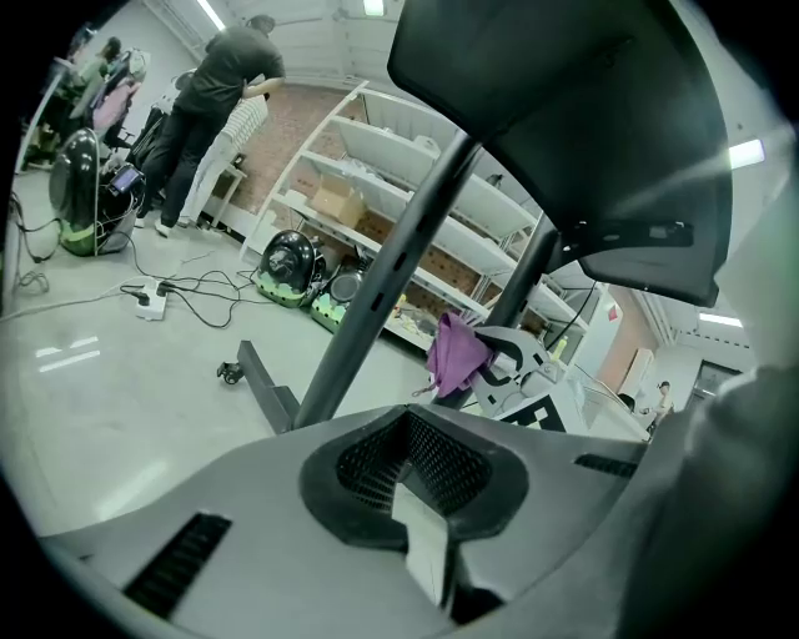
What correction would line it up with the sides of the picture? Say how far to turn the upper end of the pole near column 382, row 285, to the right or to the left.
Turn it left by 29 deg.

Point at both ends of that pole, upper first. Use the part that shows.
column 472, row 138 and column 307, row 433

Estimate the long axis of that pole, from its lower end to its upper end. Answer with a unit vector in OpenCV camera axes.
(0.49, -0.86, -0.13)

